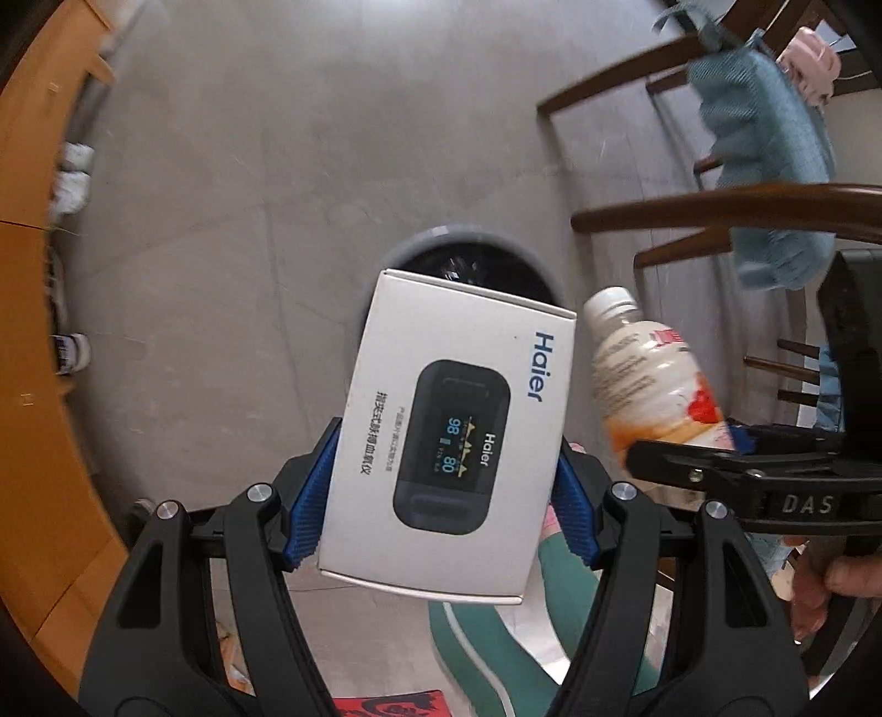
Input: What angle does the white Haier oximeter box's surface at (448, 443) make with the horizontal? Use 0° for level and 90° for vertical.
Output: 19 degrees.
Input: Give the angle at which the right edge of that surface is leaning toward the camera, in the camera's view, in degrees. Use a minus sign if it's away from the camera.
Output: -7
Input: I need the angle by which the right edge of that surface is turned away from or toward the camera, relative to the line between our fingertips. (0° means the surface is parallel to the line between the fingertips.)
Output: Away by 5 degrees.
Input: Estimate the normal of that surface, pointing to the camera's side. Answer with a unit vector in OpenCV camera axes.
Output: (0.10, -0.17, -0.98)
